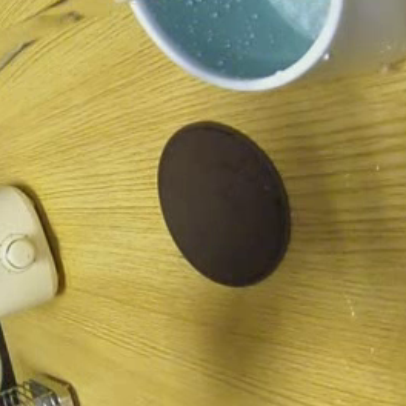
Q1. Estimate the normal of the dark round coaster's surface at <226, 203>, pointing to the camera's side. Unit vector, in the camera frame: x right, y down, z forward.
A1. [-0.63, 0.22, -0.74]

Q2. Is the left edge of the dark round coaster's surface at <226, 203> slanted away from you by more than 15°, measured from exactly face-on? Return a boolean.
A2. True

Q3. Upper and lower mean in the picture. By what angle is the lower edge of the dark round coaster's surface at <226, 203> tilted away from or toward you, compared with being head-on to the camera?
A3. Away by 16°

